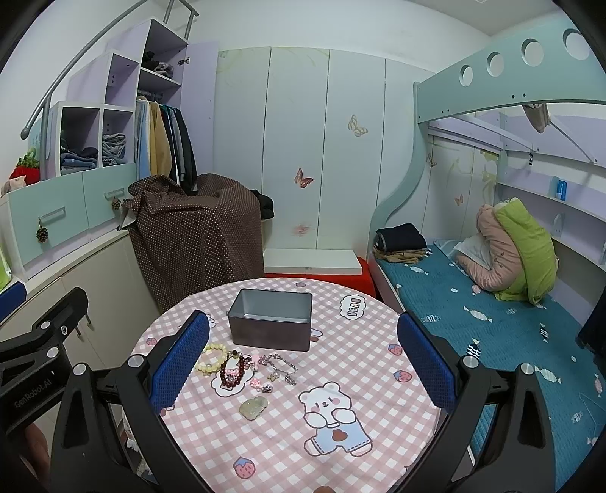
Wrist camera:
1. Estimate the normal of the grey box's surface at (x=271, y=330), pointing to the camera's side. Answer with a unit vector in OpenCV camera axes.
(-0.09, 0.34, -0.94)
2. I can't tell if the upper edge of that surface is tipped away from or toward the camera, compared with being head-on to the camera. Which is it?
Toward the camera.
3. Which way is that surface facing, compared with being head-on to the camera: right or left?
Left.
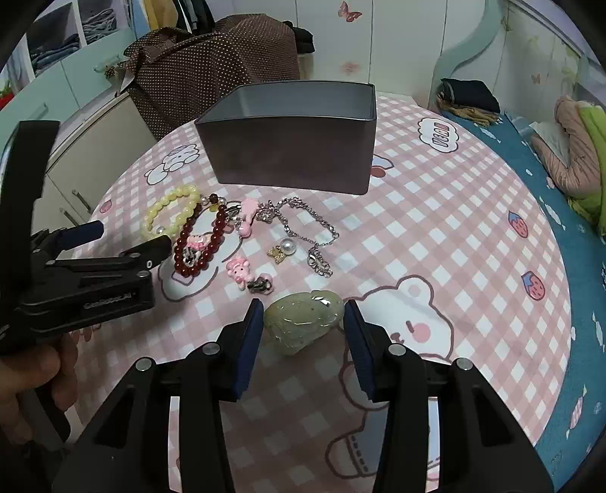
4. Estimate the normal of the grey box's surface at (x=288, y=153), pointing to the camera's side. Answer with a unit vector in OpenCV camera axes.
(-0.27, 0.81, -0.52)
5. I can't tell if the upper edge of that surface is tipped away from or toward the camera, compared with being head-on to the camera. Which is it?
Toward the camera.
